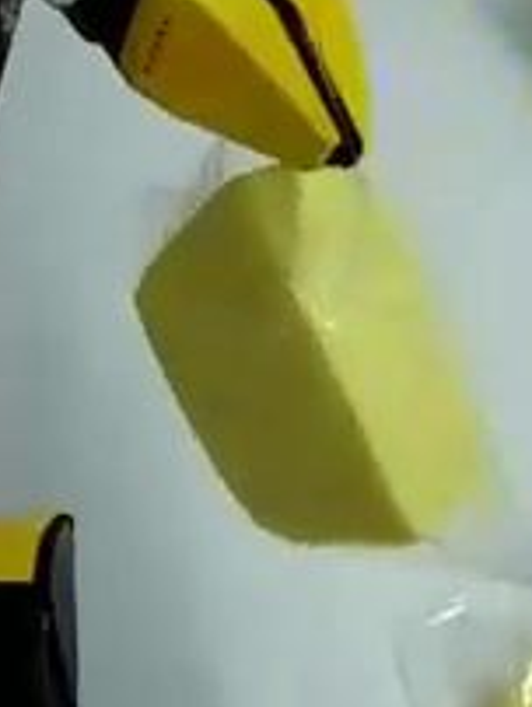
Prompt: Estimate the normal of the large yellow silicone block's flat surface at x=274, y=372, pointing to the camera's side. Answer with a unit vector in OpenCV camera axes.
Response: x=-0.72, y=0.33, z=-0.61

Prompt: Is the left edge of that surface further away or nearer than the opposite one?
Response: Further away.

